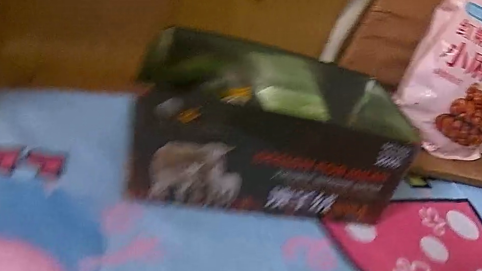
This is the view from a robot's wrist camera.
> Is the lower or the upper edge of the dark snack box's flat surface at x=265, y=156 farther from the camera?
lower
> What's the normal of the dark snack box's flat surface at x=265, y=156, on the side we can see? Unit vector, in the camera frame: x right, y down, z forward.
(0.07, 0.51, -0.86)
